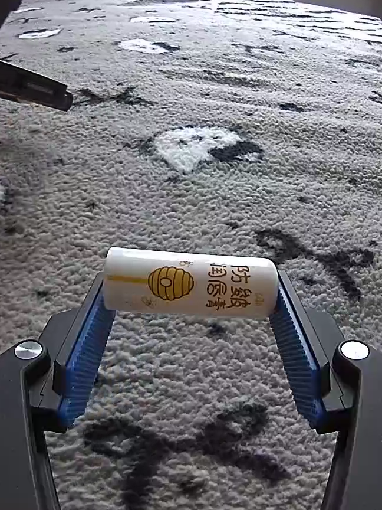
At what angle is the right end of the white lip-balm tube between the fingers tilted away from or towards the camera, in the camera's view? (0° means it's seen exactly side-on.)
Away by 3°.
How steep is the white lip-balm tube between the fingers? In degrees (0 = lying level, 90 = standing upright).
2°.
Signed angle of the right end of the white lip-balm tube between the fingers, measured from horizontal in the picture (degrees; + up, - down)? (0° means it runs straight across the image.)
-3
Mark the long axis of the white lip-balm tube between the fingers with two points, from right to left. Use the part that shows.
column 278, row 288 and column 103, row 279
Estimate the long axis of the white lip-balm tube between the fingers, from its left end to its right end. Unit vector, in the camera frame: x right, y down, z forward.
x=1.00, y=0.05, z=0.05
